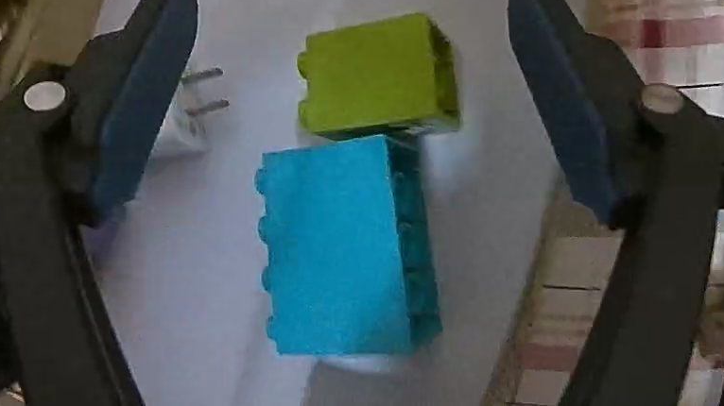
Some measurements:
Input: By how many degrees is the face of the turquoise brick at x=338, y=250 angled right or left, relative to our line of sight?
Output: Left by 23 degrees
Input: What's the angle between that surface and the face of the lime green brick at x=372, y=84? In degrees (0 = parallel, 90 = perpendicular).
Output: 1 degree
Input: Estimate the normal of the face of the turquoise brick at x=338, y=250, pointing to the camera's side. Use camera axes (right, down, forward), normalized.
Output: [-0.36, -0.04, -0.93]
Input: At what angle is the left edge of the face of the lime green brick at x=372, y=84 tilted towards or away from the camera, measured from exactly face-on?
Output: Away by 21 degrees
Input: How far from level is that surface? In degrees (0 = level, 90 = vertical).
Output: 3 degrees
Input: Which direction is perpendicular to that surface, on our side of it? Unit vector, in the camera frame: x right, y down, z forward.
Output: [-0.36, -0.02, -0.93]
